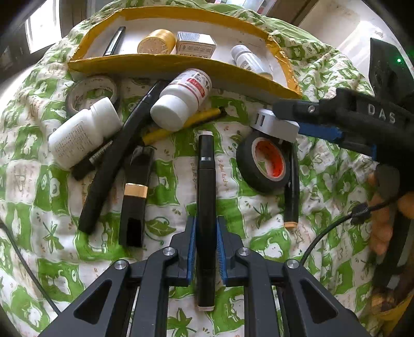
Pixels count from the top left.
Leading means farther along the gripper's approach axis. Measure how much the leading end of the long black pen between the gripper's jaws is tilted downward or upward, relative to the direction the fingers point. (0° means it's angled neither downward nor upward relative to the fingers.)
Upward by 55°
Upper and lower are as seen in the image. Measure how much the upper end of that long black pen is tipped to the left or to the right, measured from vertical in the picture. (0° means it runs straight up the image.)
0°
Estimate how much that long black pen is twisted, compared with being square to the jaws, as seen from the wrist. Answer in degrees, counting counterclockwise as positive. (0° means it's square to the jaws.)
0
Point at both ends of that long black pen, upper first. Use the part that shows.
(206,131) and (205,310)
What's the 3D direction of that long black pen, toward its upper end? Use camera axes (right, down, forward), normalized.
[0.00, -0.92, 0.40]
